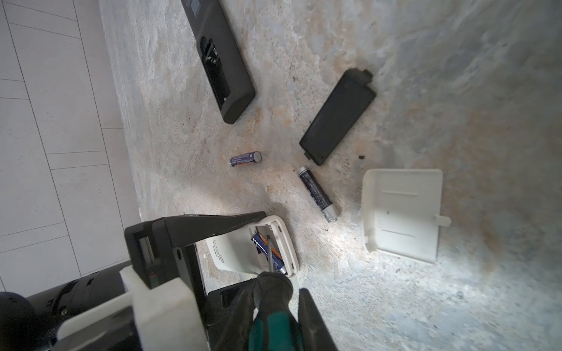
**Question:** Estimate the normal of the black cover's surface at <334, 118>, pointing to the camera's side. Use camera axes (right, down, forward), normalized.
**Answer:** (-0.67, 0.17, -0.73)

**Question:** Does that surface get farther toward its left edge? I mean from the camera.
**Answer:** Yes

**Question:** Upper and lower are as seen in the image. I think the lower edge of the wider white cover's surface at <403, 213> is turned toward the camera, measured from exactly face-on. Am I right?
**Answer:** No

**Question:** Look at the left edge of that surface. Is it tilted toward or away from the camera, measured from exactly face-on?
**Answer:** Away from the camera

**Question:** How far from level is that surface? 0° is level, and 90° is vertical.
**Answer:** 1 degree

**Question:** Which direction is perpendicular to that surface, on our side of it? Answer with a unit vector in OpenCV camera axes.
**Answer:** (-0.65, 0.15, -0.75)

